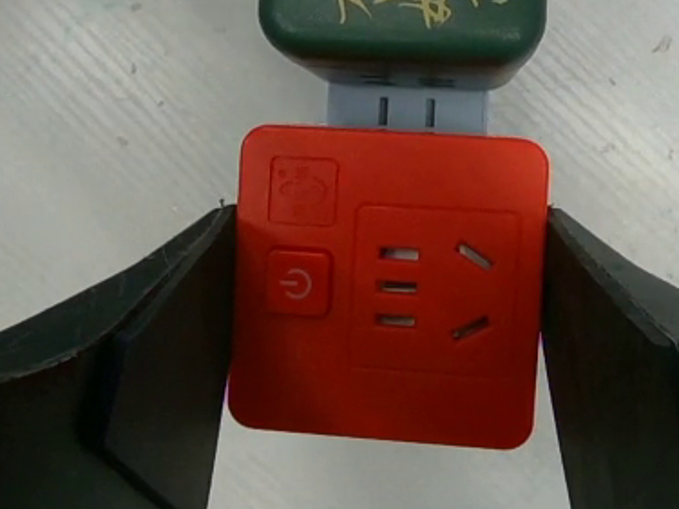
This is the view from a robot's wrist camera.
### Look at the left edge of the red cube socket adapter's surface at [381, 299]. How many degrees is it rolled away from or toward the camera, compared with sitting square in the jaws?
2° away from the camera.

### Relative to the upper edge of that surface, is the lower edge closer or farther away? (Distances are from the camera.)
Farther away.

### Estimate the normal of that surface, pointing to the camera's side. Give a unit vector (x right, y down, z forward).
(-0.12, 0.09, -0.99)

